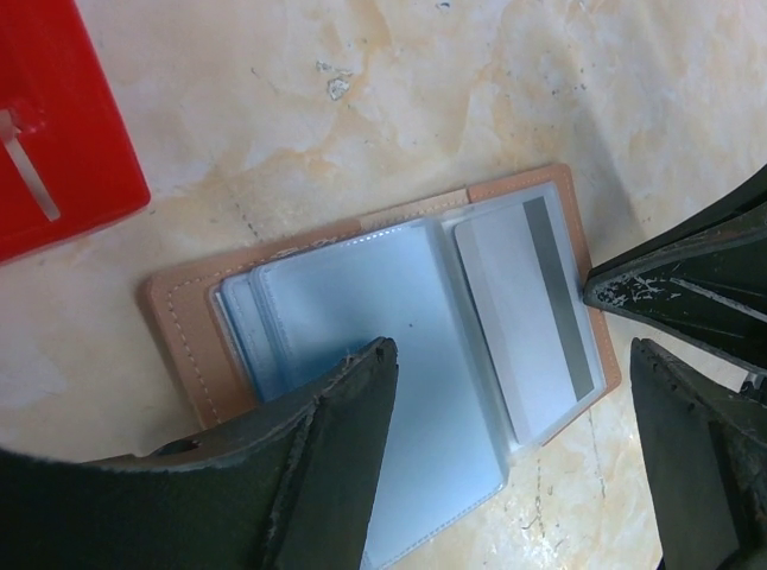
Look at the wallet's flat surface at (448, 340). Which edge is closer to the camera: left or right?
the left edge
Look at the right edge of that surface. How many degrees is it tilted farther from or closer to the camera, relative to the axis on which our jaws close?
40 degrees farther from the camera
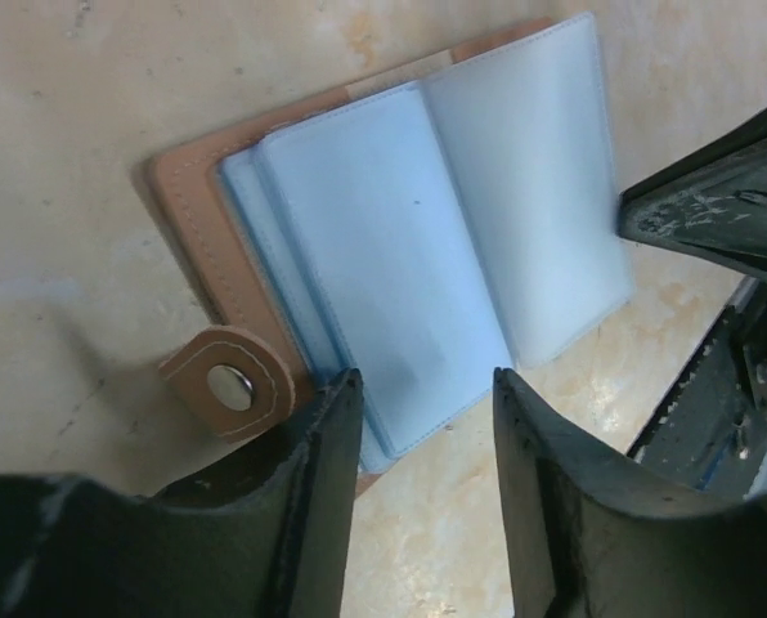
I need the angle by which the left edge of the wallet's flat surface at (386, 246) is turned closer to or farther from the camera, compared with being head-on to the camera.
29 degrees closer to the camera
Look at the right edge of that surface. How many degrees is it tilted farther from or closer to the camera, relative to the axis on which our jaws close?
33 degrees farther from the camera
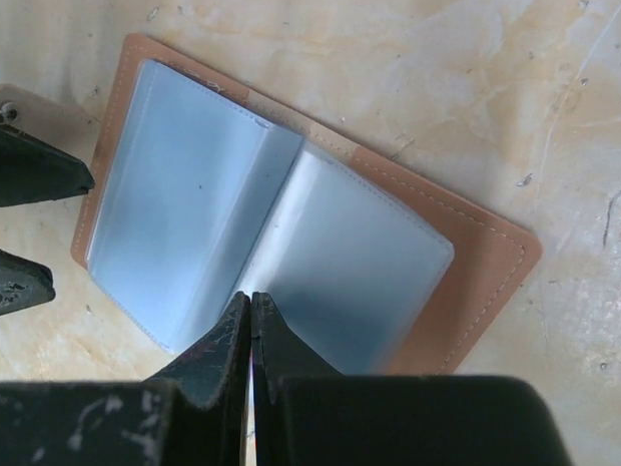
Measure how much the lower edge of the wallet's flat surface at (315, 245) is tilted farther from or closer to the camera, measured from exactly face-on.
9 degrees farther from the camera
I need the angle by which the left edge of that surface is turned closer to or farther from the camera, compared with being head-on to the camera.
22 degrees farther from the camera
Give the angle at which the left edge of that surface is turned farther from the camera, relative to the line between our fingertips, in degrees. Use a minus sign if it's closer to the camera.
28
